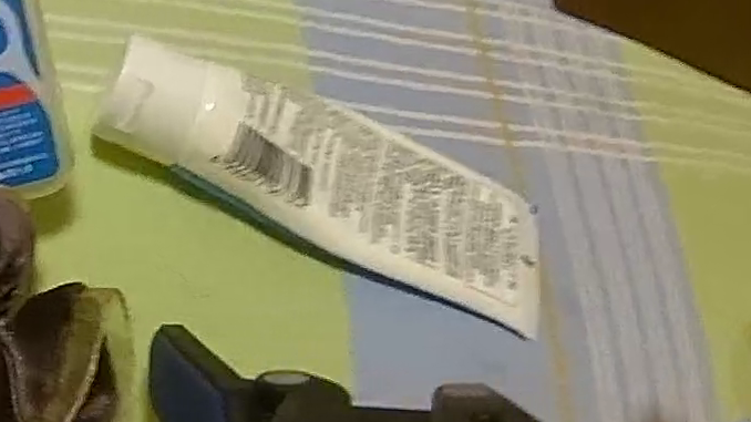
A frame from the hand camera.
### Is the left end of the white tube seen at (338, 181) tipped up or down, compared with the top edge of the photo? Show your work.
Ends: left (111, 80); right (559, 287)
Result: Up.

